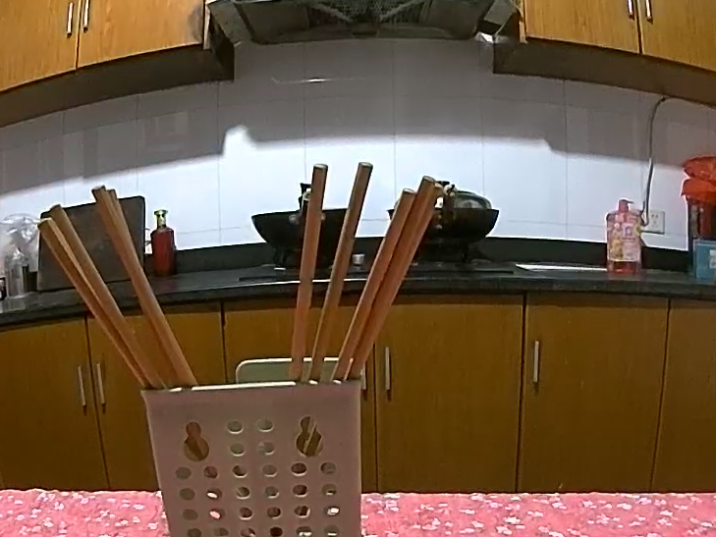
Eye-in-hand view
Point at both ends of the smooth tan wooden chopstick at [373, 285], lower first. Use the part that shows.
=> [337, 380] and [410, 191]
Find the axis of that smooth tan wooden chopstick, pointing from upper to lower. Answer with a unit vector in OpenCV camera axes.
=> x=-0.32, y=0.88, z=0.37
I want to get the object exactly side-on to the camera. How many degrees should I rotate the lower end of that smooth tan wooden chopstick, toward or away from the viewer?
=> Turn it toward the viewer by 23°.
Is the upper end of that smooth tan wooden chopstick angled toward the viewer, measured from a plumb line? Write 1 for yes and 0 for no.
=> 1
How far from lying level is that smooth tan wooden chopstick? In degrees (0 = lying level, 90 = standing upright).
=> 63°.
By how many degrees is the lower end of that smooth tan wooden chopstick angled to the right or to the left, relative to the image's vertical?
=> Left by 21°.
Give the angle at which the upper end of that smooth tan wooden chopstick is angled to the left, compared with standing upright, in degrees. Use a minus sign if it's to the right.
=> -20
